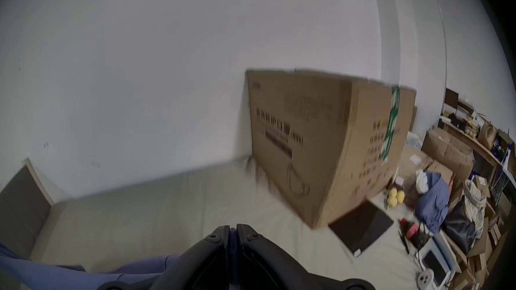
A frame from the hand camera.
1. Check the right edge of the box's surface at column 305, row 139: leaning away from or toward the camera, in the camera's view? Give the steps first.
Normal (right, down, forward): (-0.91, 0.20, -0.35)
Result: Toward the camera
